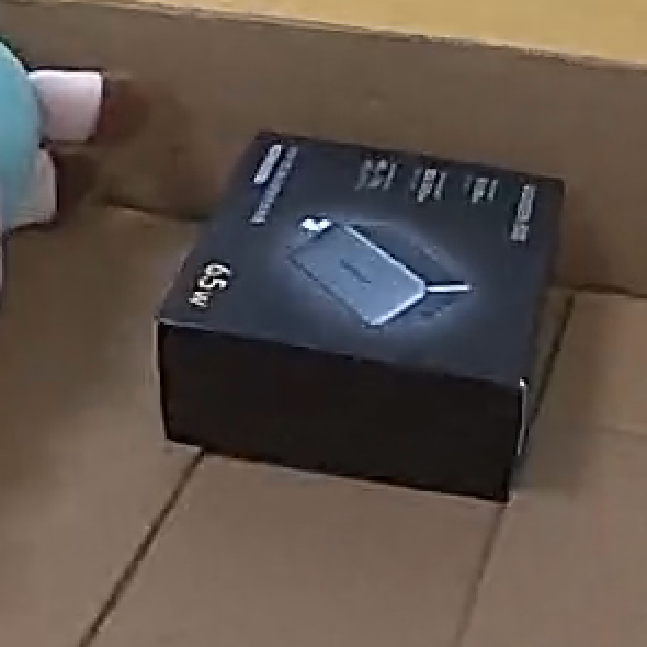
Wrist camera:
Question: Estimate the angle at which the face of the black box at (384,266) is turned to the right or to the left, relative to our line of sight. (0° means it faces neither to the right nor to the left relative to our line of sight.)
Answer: right by 4 degrees

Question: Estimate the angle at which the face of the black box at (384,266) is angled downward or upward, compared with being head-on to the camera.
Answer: up by 53 degrees

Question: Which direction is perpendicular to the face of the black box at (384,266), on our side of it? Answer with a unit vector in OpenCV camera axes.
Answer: (0.02, -0.77, -0.63)

